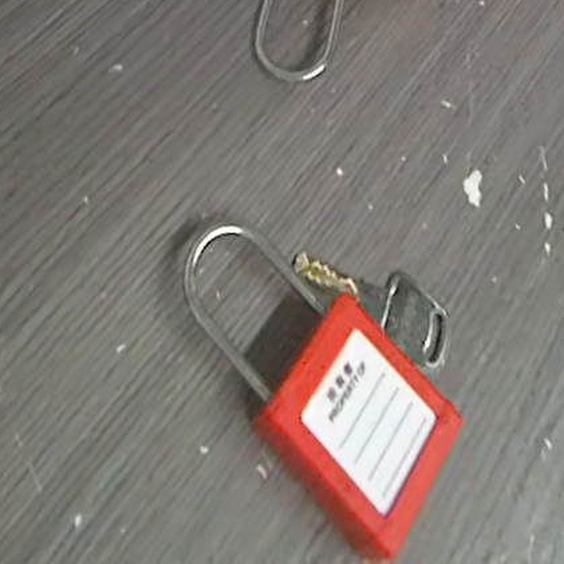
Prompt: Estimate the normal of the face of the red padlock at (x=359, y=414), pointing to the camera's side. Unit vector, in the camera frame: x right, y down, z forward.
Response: [0.25, -0.21, -0.95]

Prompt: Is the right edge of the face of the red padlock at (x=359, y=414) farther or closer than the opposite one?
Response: farther

